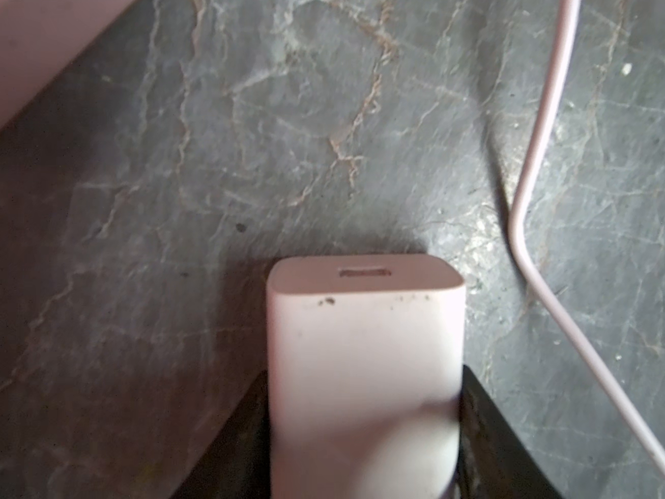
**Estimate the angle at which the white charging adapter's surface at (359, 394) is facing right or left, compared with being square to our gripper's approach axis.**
right by 8 degrees

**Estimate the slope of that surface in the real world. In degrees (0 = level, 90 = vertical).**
2 degrees

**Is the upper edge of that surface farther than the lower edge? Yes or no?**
no

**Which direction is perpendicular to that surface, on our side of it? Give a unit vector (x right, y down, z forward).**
[0.04, 0.25, -0.97]

